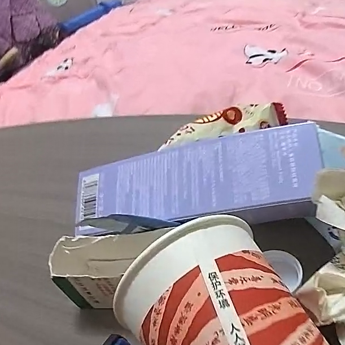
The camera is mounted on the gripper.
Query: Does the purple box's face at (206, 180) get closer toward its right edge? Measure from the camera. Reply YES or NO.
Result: YES
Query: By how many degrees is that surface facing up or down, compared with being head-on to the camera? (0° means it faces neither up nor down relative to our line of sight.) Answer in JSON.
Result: {"direction": "up", "degrees": 21}
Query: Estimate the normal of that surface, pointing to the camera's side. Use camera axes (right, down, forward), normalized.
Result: (-0.43, -0.36, -0.83)
